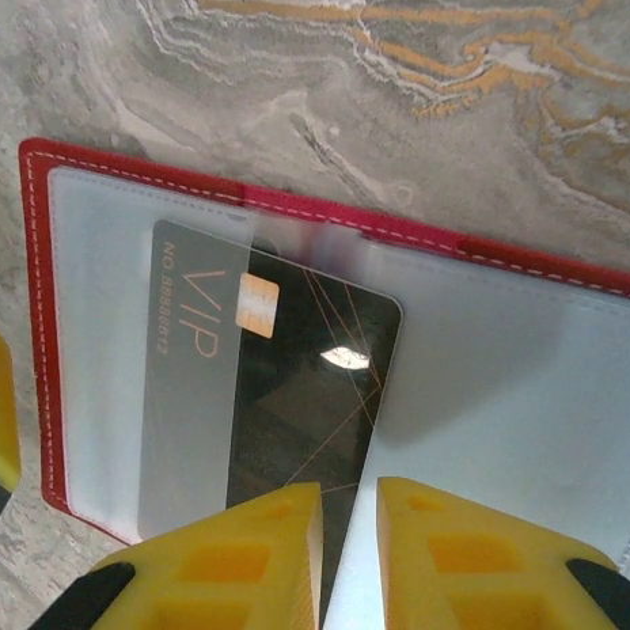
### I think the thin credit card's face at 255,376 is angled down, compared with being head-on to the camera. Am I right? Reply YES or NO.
YES

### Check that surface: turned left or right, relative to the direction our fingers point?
left

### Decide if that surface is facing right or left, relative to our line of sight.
left

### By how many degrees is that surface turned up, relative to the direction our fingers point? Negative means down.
10

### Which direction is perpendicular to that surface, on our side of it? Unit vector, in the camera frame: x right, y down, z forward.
[-0.46, 0.27, -0.85]

